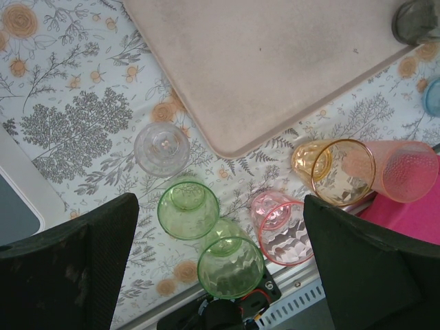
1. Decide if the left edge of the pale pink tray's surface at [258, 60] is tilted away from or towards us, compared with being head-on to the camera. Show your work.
Normal (right, down, forward): x=0.13, y=0.18, z=-0.97
Result: towards
